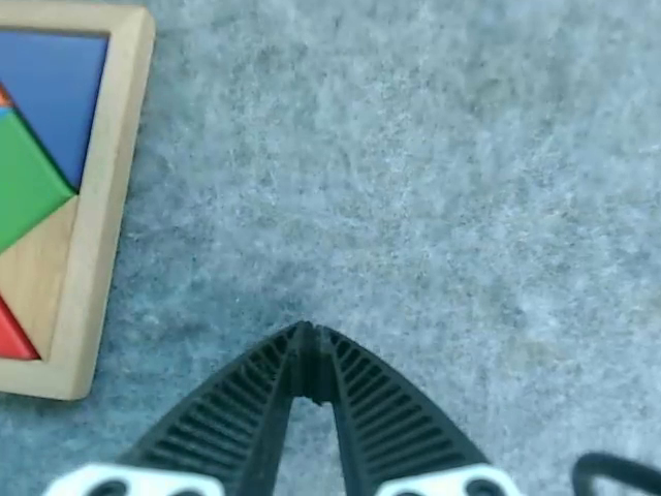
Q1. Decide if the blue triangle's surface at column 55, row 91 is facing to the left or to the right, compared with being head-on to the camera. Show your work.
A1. Normal (right, down, forward): [-0.07, -0.16, -0.98]
Result: Left

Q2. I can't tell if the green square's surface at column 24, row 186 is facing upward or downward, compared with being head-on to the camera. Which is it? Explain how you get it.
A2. Normal (right, down, forward): [-0.05, -0.13, -0.99]
Result: Up

